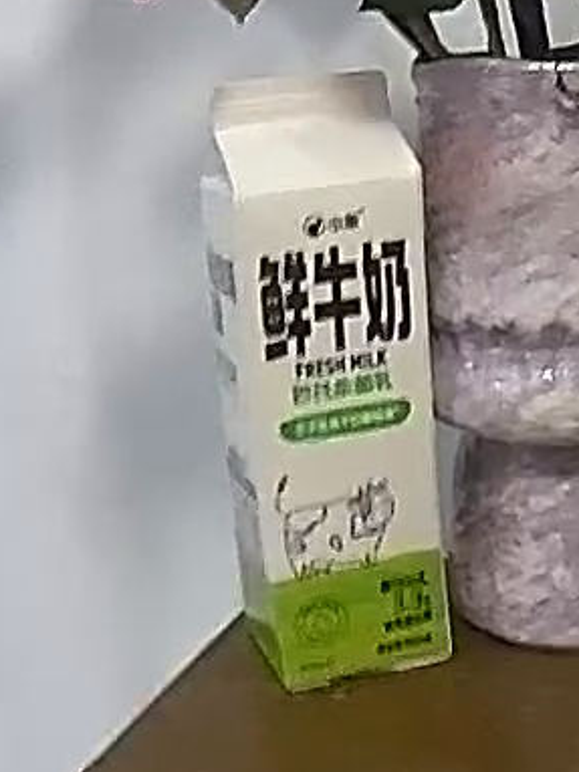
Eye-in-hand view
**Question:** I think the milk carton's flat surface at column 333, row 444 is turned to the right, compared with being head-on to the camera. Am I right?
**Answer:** yep

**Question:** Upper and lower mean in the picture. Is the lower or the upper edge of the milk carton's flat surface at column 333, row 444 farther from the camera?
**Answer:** lower

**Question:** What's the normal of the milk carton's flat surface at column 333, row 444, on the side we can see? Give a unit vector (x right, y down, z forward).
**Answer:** [0.22, 0.22, -0.95]

